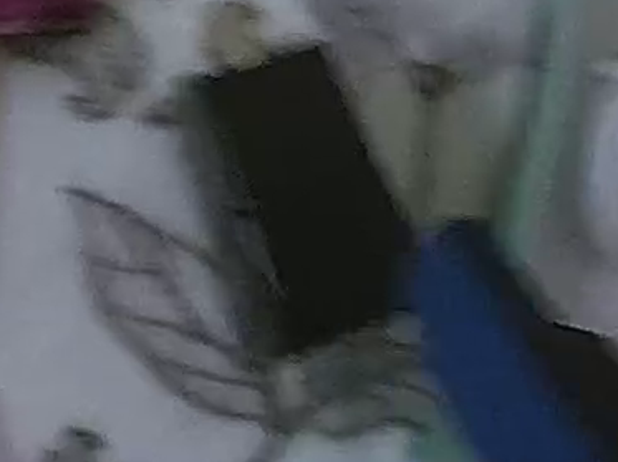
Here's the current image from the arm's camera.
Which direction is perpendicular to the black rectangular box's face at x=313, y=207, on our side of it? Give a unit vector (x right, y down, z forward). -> x=0.20, y=-0.21, z=-0.96
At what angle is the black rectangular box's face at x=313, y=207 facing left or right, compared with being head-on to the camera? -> right by 12 degrees
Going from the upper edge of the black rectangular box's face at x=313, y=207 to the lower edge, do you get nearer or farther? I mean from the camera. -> nearer
